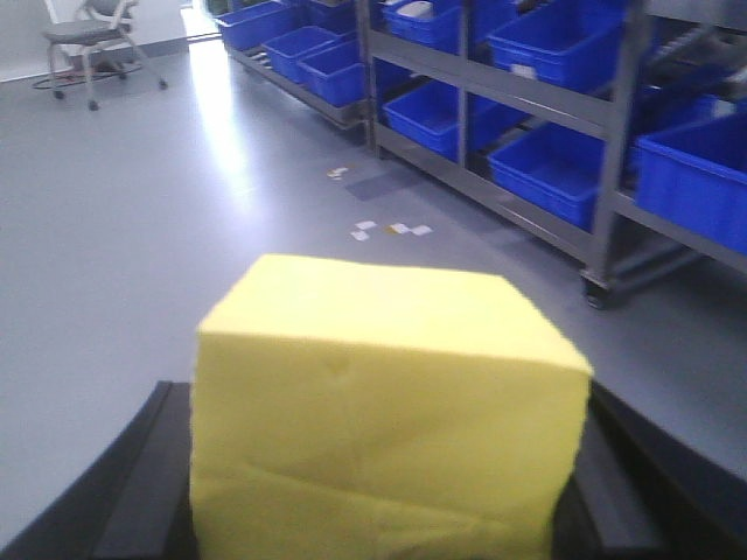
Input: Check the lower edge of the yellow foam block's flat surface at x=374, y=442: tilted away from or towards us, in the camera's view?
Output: away from us
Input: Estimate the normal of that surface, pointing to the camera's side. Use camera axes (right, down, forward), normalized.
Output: x=-0.01, y=0.33, z=-0.95
